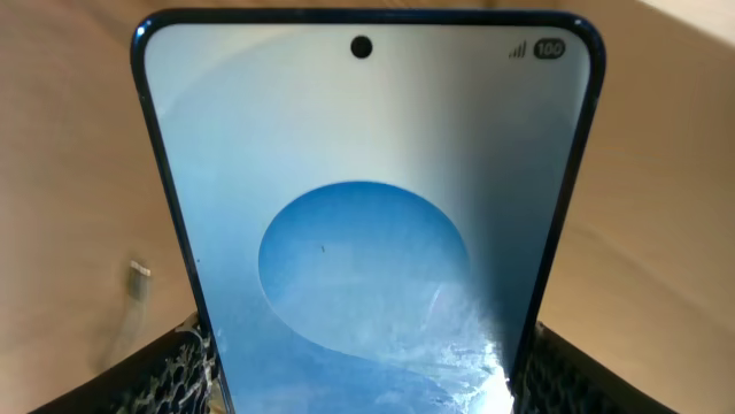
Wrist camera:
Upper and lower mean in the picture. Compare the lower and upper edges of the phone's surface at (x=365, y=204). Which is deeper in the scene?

Lower.

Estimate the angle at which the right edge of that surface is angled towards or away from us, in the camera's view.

3 degrees towards.

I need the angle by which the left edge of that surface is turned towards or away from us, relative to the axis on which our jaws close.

2 degrees away.

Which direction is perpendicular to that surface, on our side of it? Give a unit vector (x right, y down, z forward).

[-0.04, 0.44, -0.90]

